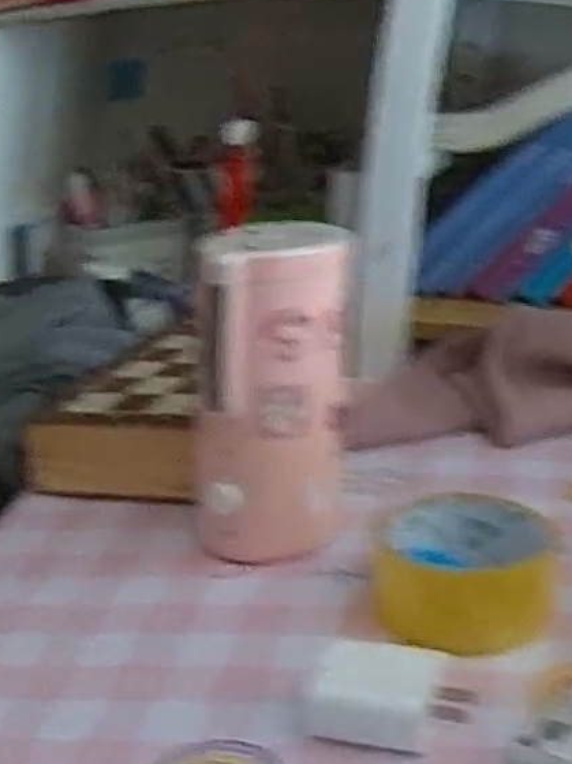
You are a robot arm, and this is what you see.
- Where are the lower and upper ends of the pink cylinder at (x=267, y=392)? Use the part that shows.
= (x=266, y=562) and (x=280, y=223)
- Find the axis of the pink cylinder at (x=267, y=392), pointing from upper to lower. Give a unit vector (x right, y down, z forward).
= (-0.01, 0.95, 0.31)
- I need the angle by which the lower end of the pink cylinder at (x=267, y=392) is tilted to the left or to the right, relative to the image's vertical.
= To the left by 2°
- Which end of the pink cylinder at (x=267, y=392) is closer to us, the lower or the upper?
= The upper end
